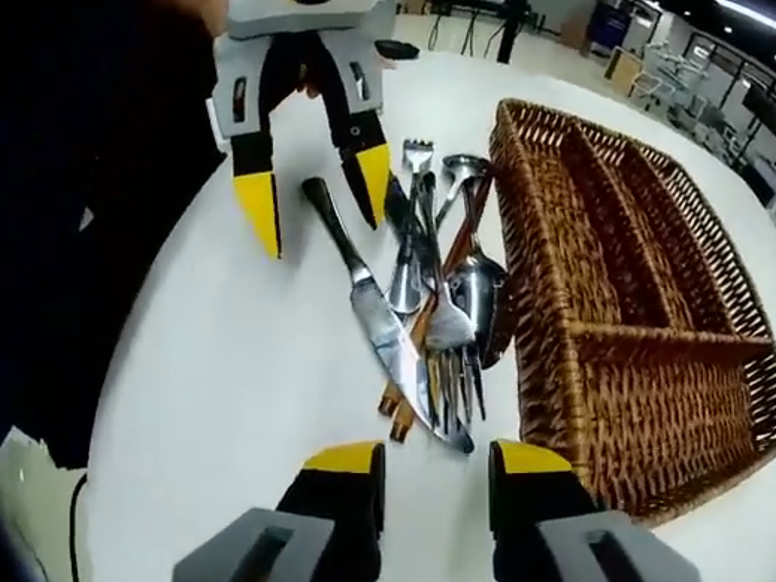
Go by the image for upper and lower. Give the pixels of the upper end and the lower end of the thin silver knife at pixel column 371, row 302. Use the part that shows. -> column 313, row 177 and column 435, row 425
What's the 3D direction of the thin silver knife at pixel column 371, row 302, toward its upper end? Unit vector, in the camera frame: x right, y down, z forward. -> x=-0.41, y=-0.77, z=0.49
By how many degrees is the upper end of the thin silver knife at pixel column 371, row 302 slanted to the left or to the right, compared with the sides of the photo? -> to the left by 26 deg
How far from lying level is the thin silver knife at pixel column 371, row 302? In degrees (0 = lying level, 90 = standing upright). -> 0 deg
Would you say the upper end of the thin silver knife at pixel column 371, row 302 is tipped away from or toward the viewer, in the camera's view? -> away from the viewer
